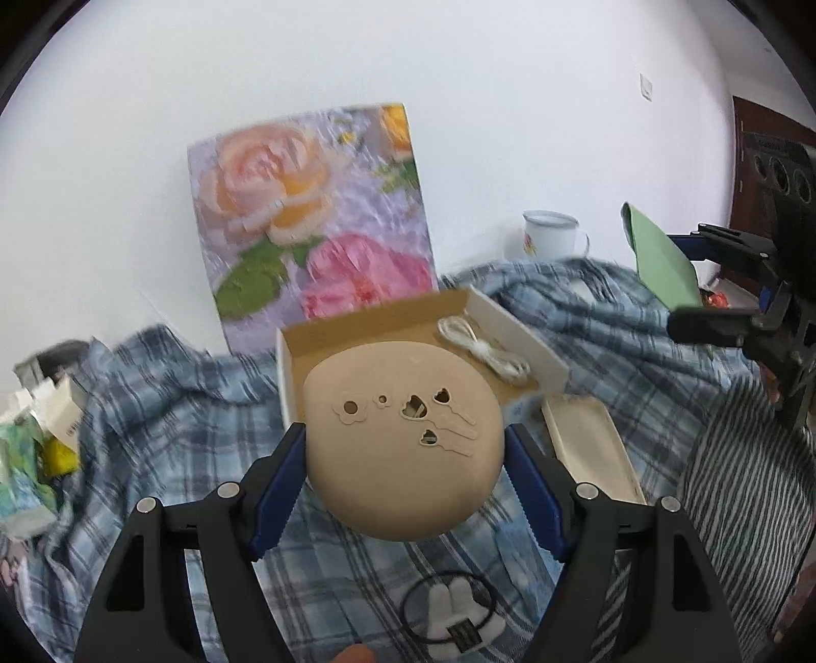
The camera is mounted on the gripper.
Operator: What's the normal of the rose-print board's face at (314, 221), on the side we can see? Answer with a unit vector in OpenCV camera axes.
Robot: [0.34, 0.22, -0.91]
